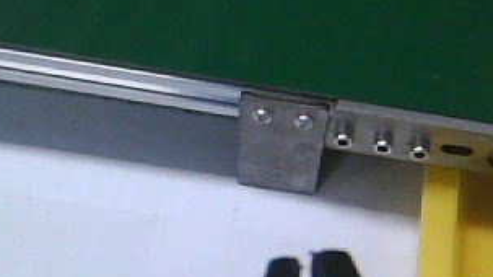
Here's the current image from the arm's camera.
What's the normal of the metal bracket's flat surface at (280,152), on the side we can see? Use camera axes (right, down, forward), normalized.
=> [-0.16, 0.86, -0.49]
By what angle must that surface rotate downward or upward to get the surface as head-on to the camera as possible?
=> Turn it 61 degrees up.
